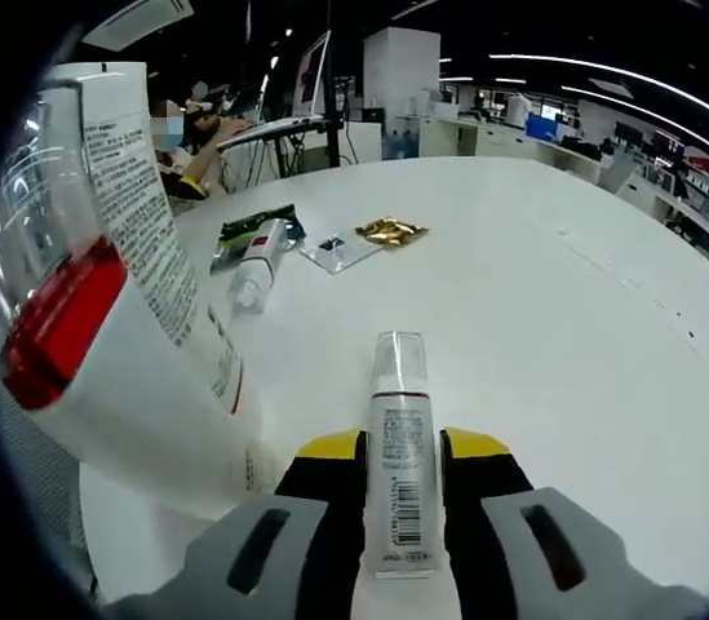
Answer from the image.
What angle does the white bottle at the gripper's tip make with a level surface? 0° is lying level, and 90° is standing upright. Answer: 1°
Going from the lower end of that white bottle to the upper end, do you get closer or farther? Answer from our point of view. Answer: farther
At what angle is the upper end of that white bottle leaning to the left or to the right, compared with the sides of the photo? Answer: to the left by 2°
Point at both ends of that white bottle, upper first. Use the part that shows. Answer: 397,332 and 405,576
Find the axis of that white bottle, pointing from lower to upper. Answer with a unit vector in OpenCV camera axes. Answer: x=0.10, y=-0.69, z=0.72
